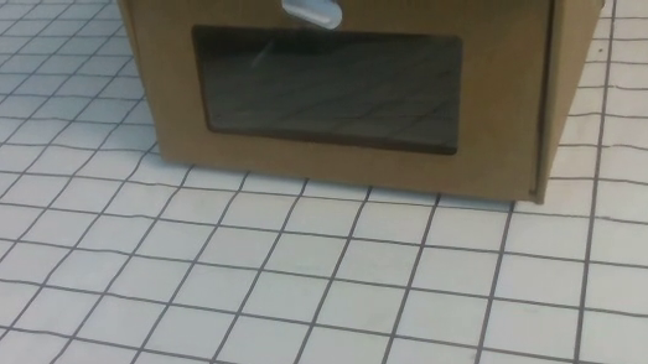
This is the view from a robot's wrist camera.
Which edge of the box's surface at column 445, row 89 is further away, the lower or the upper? The lower edge
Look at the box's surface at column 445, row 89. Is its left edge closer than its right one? Nope
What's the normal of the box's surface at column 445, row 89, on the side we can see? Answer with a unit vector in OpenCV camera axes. (-0.39, 0.54, -0.74)
